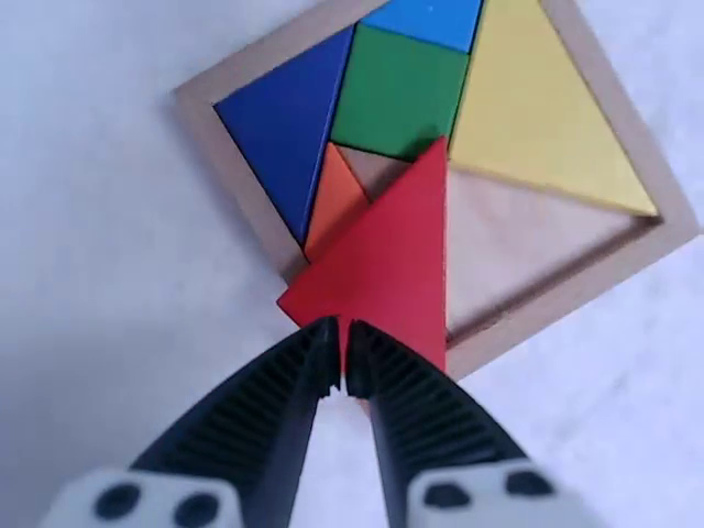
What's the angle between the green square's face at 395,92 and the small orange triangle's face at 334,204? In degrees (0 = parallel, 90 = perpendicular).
1°.
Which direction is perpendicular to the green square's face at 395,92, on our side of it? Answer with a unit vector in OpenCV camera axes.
[0.06, 0.03, -1.00]
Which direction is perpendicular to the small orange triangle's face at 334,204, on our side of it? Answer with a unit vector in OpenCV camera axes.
[0.05, 0.04, -1.00]
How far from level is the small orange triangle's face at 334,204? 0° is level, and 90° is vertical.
2°.
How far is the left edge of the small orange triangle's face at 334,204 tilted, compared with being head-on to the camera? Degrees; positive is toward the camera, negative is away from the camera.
1
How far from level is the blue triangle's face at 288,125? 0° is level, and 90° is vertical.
3°.
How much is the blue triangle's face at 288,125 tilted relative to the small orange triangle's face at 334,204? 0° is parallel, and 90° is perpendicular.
2°.
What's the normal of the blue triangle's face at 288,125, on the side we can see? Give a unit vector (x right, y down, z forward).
[0.04, 0.01, -1.00]
